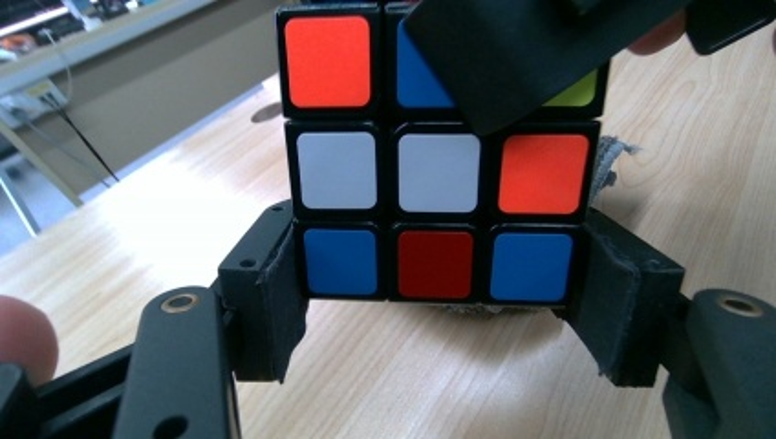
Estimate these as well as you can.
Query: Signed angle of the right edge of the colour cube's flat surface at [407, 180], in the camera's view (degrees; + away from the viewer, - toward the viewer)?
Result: -4
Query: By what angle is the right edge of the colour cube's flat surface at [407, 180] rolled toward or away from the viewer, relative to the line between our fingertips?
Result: Toward the viewer by 7°.
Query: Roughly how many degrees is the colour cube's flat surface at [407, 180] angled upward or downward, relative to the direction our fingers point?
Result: Downward by 1°.
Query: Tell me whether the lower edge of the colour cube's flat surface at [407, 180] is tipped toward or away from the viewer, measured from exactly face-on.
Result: Away from the viewer.
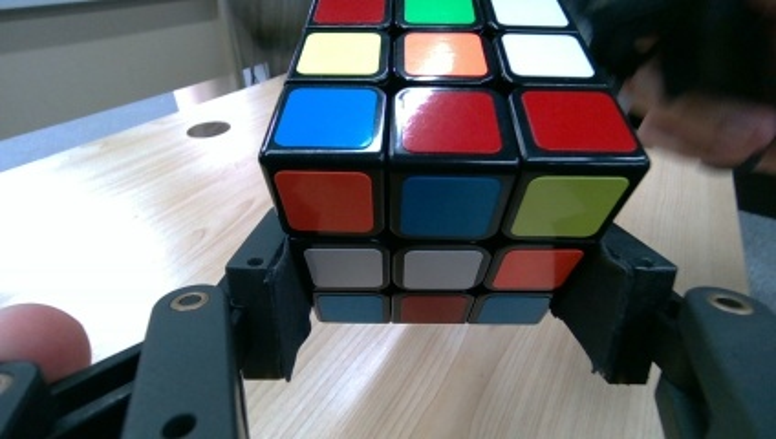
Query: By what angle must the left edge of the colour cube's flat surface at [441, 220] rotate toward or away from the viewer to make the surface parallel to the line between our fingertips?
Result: Turn it toward the viewer by 2°.
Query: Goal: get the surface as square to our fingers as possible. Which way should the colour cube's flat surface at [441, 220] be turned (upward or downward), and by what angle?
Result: Turn it upward by 31°.
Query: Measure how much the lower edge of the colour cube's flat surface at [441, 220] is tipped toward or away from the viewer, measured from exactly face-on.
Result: Away from the viewer by 50°.
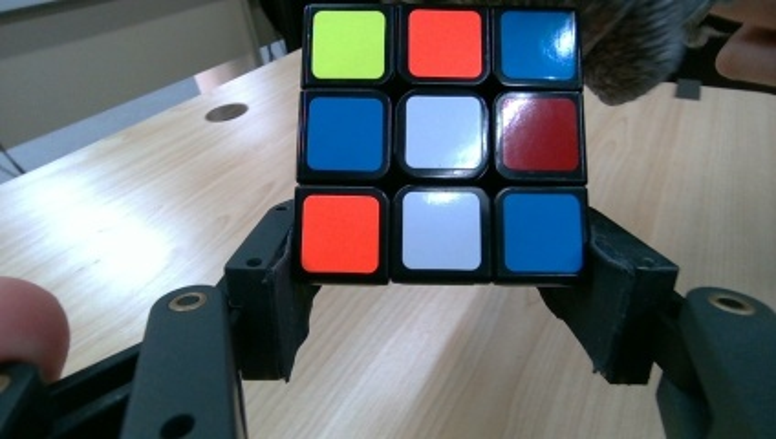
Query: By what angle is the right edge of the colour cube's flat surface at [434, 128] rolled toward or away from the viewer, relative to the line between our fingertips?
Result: Toward the viewer by 1°.
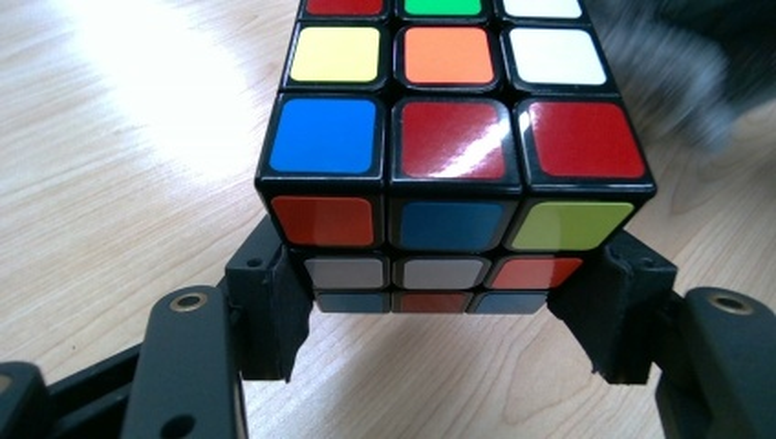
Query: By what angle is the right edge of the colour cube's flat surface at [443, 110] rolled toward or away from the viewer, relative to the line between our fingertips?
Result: 0°.
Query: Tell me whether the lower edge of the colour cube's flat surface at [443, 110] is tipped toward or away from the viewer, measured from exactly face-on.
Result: Toward the viewer.
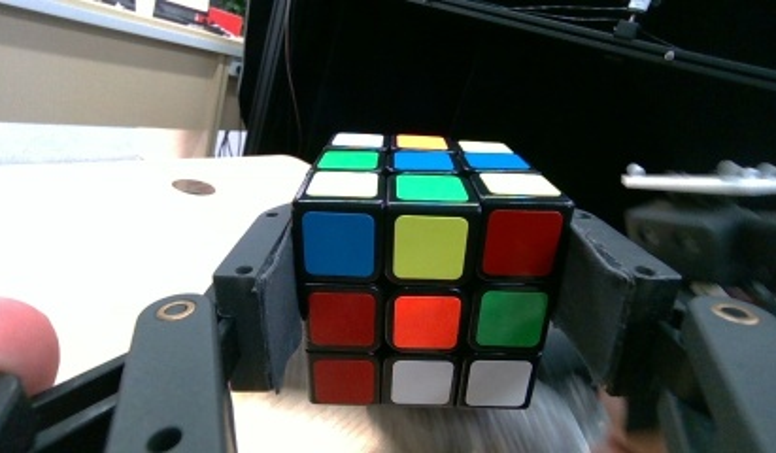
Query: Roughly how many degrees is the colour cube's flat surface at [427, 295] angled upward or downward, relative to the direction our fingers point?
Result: Downward by 3°.
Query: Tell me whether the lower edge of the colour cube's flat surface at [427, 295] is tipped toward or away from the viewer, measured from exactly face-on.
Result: Away from the viewer.
